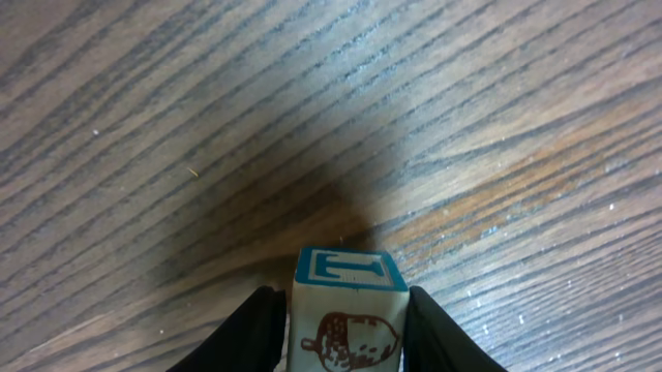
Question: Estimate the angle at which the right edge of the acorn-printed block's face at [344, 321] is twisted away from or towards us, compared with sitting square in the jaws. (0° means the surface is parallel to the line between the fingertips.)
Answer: Away from us by 2 degrees

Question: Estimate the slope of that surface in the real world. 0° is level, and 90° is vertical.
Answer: 7 degrees

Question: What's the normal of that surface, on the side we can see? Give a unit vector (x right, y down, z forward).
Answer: [0.02, 0.02, -1.00]

